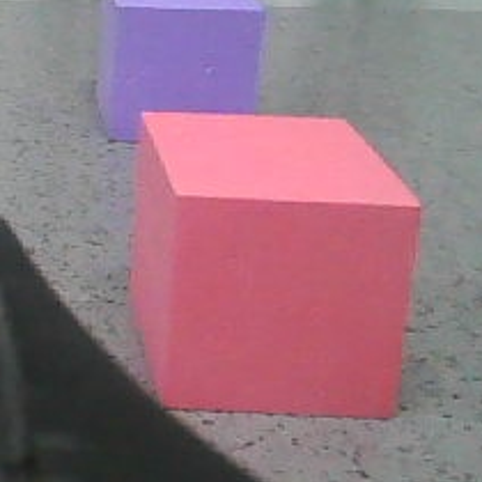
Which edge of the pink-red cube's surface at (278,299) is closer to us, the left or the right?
left
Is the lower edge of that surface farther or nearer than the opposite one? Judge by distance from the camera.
farther
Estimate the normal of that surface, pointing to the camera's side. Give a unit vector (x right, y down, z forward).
[0.17, 0.45, -0.87]
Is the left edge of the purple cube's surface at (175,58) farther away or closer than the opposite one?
closer
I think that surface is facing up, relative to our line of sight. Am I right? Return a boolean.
false
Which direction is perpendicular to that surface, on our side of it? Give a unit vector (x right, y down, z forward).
[0.19, 0.46, -0.87]
